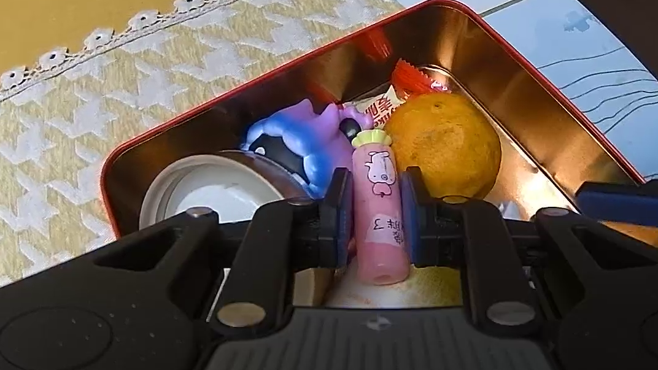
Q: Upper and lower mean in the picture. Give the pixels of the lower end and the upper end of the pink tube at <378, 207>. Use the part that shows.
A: <388, 284> and <369, 130>
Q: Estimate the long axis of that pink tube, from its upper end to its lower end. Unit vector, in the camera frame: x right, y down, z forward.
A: (0.02, 0.75, -0.66)
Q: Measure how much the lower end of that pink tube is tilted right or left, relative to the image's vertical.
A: Right by 7 degrees
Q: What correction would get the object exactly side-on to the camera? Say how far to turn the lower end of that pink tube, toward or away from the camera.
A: Turn it away from the camera by 39 degrees
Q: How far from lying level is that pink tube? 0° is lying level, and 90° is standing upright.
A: 17 degrees
